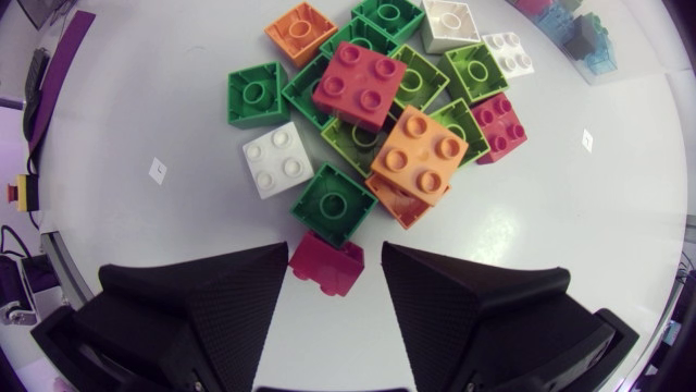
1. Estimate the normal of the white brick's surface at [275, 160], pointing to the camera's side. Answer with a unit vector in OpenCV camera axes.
[-0.04, 0.04, -1.00]
